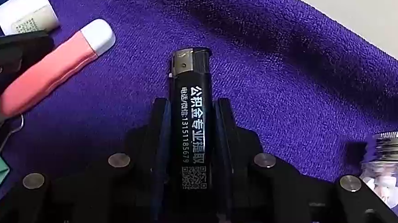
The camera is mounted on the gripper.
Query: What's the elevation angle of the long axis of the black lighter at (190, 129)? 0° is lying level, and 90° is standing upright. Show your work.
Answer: Ends: upper (191, 47); lower (189, 211)
Axis, lower to upper (right, down, forward): [0.00, -0.98, 0.20]
Up: [-0.05, -0.19, -0.98]
Result: 0°
